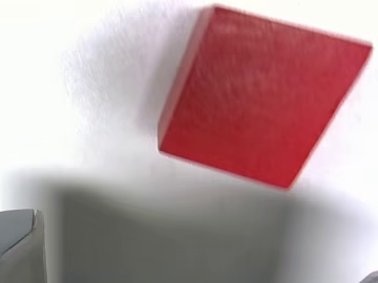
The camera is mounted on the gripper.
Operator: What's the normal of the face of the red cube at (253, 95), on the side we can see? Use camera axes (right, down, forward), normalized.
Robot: [0.05, 0.30, -0.95]
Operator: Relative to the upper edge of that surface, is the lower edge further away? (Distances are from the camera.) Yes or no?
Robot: yes
